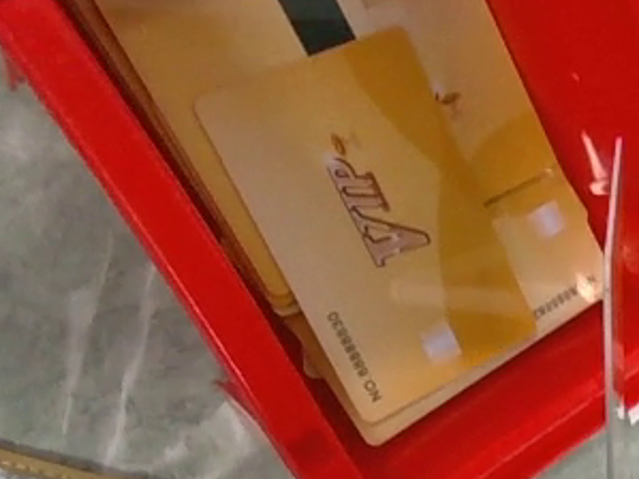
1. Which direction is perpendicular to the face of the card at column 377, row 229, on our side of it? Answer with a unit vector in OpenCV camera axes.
x=0.20, y=-0.04, z=-0.98
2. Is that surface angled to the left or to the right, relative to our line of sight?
Right
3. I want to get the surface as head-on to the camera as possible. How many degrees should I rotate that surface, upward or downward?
Turn it 3° down
